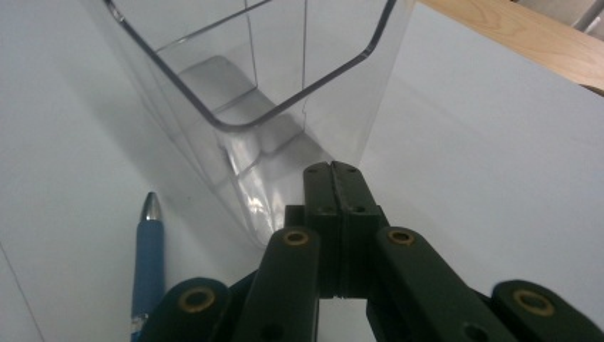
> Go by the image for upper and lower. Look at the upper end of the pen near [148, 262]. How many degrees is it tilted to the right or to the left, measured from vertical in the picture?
4 degrees right
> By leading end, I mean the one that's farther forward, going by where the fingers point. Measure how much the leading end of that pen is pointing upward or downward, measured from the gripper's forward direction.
40 degrees up
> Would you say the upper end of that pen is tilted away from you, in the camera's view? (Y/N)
Y
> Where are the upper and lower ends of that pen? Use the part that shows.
[152, 193] and [143, 339]
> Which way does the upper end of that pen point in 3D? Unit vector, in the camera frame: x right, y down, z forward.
(-0.19, -0.83, 0.52)
